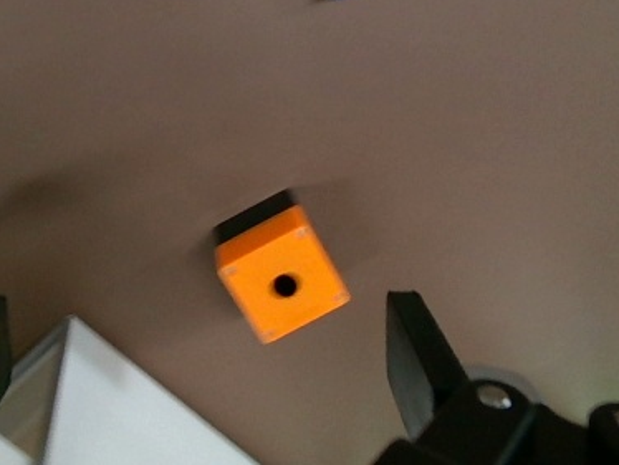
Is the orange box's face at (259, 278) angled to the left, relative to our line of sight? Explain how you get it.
Normal (right, down, forward): (0.21, 0.48, -0.85)
Result: no

